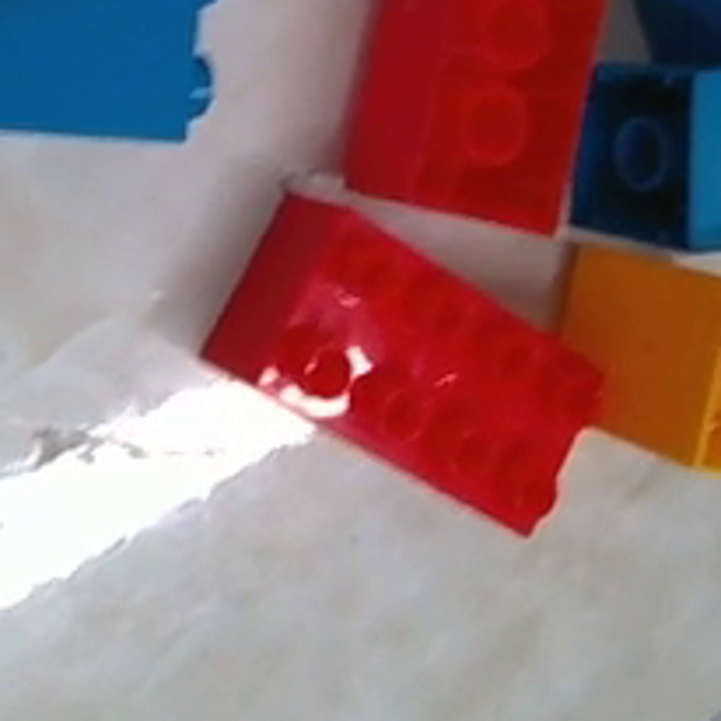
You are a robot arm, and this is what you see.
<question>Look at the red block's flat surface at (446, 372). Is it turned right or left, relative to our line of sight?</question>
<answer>right</answer>
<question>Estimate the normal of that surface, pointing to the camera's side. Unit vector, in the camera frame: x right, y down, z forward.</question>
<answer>[0.49, 0.23, -0.84]</answer>
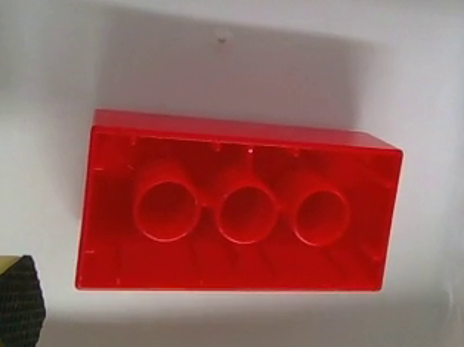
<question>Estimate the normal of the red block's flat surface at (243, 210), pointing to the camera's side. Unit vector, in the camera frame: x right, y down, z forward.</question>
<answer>[0.22, 0.30, -0.93]</answer>
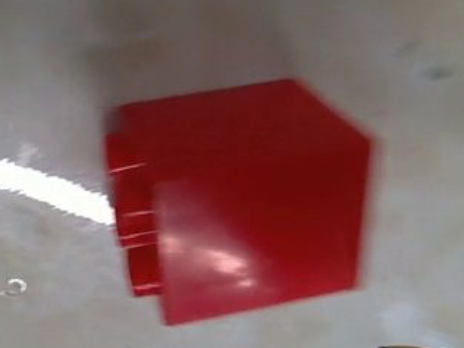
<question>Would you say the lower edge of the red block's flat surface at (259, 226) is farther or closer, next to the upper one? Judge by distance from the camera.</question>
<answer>farther</answer>
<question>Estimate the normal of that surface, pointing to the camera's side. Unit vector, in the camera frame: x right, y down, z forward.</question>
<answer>[0.32, 0.46, -0.83]</answer>
